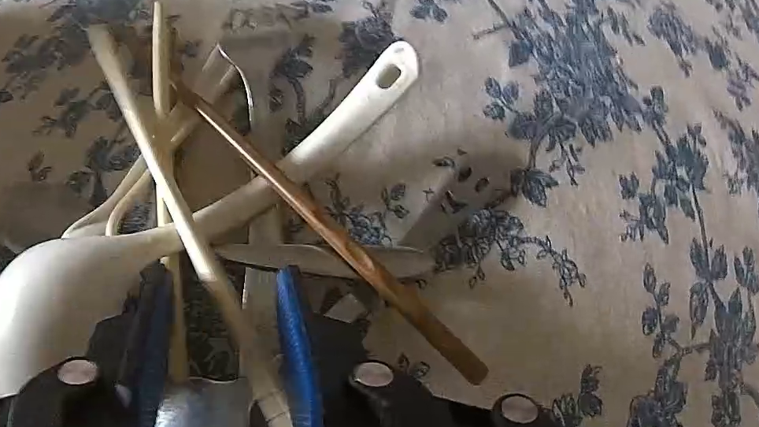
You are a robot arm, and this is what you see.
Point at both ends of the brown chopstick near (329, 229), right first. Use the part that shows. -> (483, 379) and (171, 79)
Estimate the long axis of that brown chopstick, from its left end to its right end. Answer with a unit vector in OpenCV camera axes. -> (0.72, 0.64, -0.28)
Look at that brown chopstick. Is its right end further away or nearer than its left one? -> Nearer.
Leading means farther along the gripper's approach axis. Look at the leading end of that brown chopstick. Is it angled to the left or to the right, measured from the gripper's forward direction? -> To the left.
